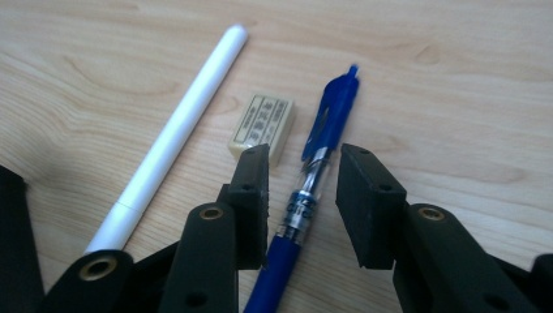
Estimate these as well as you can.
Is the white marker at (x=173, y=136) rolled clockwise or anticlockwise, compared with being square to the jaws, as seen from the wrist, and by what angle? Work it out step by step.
Ends: upper (x=242, y=27); lower (x=97, y=258)
Axis, lower to upper (right, down, forward): x=0.38, y=-0.85, z=0.37
Fingers: x=-0.01, y=-0.31, z=0.95
Result: Clockwise by 29 degrees

